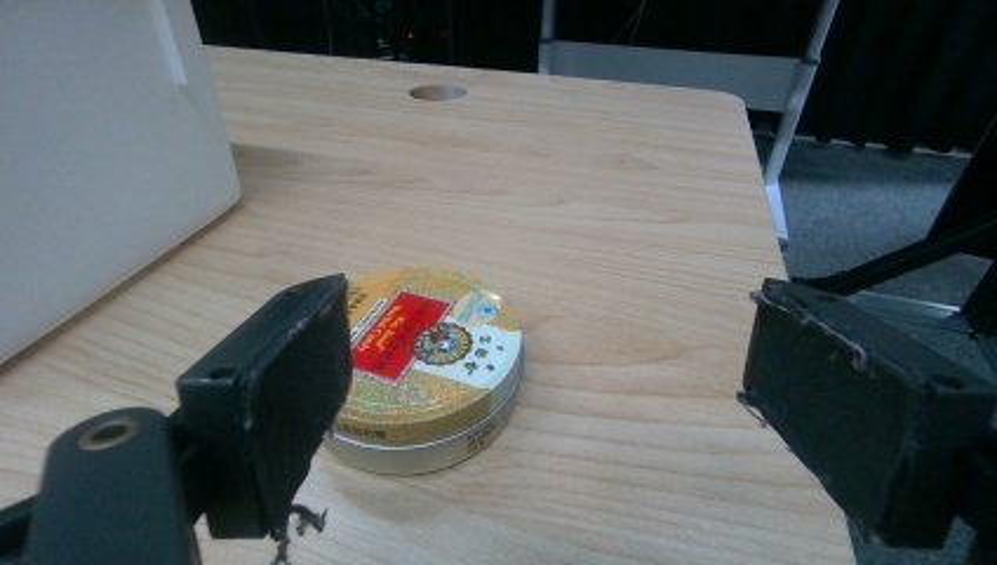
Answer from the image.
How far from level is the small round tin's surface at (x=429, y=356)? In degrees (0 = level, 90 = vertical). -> 1 deg
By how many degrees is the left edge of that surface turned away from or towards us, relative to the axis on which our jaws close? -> 0 deg
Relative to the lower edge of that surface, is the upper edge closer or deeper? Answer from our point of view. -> deeper
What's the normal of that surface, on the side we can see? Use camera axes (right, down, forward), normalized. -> [0.00, -0.80, -0.60]
